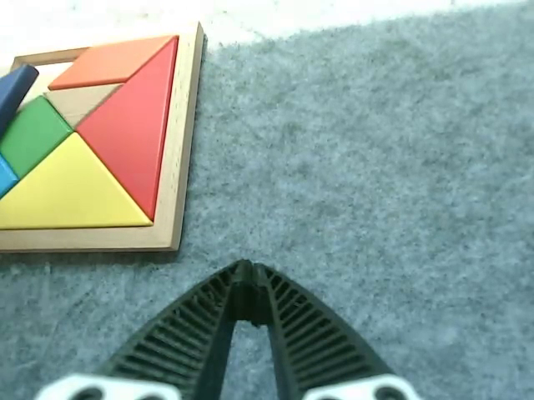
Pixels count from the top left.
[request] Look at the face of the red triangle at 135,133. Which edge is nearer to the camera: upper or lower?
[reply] the lower edge
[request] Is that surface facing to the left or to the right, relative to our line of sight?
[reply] to the left
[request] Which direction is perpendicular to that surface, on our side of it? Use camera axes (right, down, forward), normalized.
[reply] [-0.22, -0.30, -0.93]
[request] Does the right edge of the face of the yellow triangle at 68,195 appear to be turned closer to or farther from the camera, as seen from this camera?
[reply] closer to the camera
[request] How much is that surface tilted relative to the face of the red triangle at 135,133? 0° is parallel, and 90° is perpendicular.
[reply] 0 deg
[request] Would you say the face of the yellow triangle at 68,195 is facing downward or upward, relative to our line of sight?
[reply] upward
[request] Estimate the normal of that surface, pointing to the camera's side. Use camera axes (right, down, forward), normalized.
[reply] [-0.22, -0.30, -0.93]
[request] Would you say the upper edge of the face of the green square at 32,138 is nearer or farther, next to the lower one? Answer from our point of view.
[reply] farther
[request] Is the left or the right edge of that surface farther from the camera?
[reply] the left edge
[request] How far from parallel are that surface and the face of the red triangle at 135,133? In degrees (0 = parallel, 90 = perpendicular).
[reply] 0 deg
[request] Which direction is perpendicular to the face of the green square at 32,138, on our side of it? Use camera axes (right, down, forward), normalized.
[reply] [-0.22, -0.31, -0.93]
